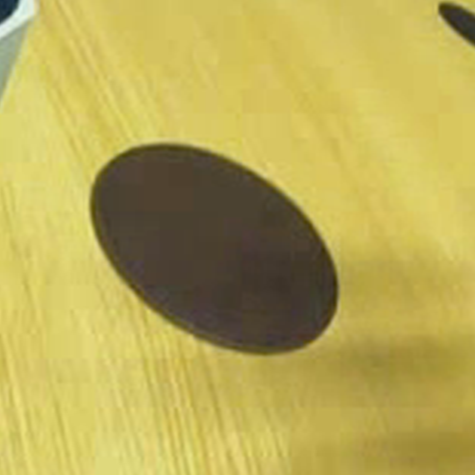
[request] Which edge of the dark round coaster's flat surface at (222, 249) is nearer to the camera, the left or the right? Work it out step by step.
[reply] Normal (right, down, forward): [0.48, -0.61, -0.62]
Result: left
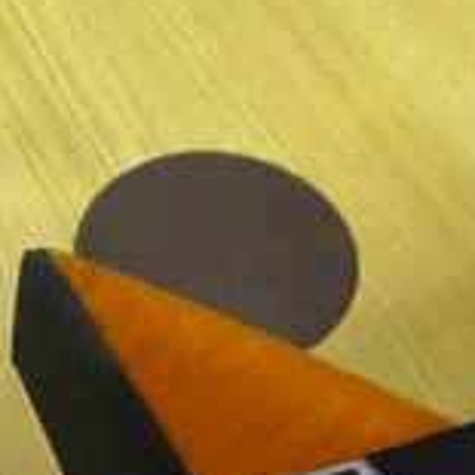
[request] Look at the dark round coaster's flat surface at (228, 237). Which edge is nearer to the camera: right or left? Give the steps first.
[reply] Normal (right, down, forward): [0.32, -0.50, -0.81]
Result: left
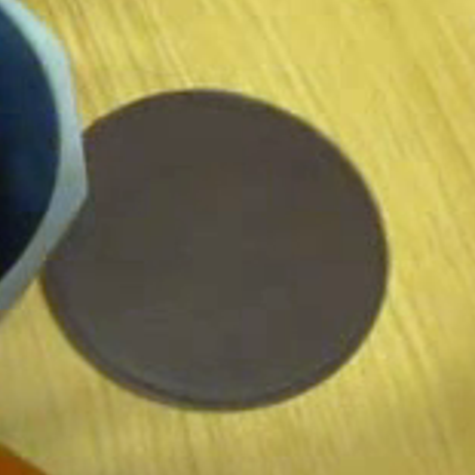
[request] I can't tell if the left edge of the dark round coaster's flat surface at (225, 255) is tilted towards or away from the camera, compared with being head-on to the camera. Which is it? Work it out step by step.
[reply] Normal (right, down, forward): [0.38, -0.33, -0.86]
Result: towards
